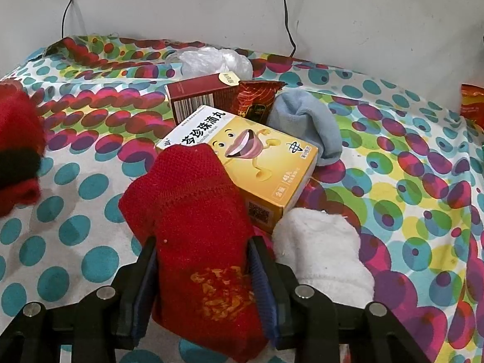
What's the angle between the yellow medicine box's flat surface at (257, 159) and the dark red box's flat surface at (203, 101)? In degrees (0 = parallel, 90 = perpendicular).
85°

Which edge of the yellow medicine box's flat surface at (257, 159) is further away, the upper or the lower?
the upper edge

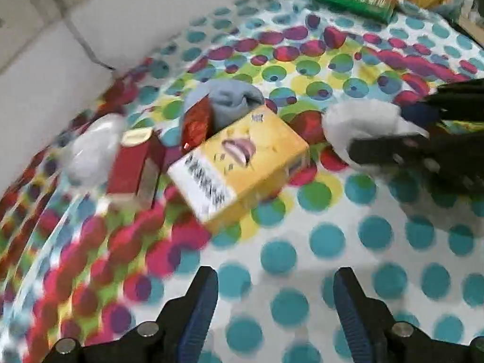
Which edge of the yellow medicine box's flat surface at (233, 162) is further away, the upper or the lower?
the upper edge

